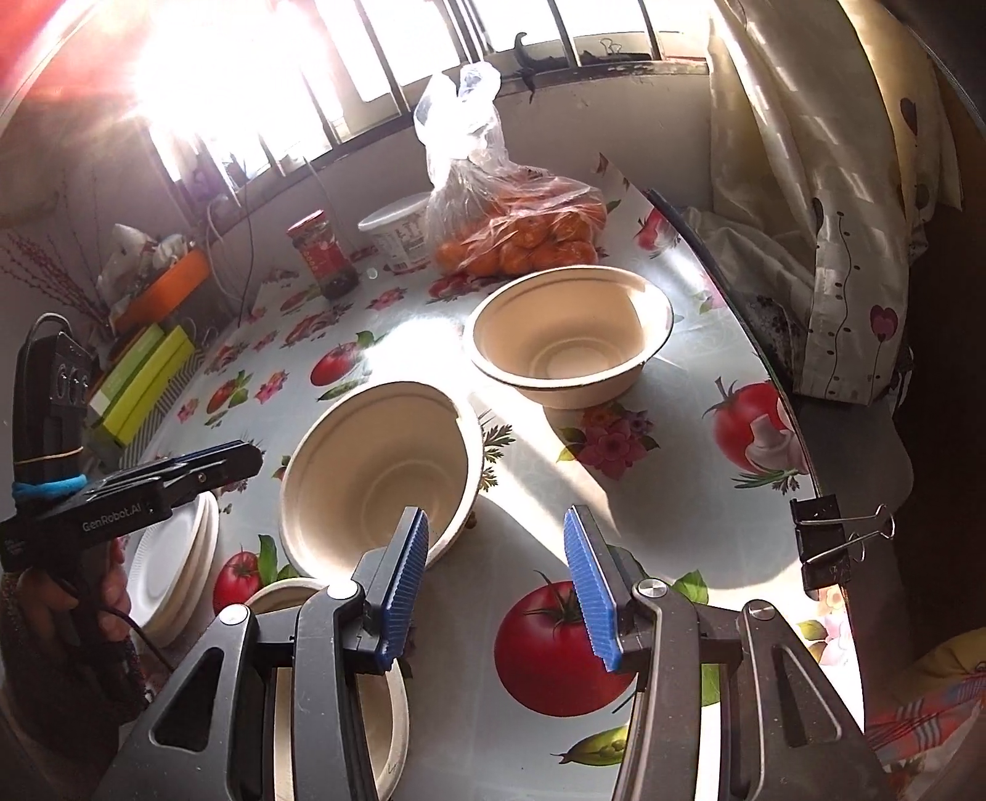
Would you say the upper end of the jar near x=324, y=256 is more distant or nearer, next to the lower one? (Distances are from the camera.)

nearer

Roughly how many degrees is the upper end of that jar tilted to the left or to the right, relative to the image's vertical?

28° to the left

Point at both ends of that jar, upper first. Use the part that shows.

x=304, y=218 and x=344, y=294

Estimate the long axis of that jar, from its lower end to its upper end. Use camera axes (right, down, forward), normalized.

x=-0.28, y=-0.70, z=-0.66

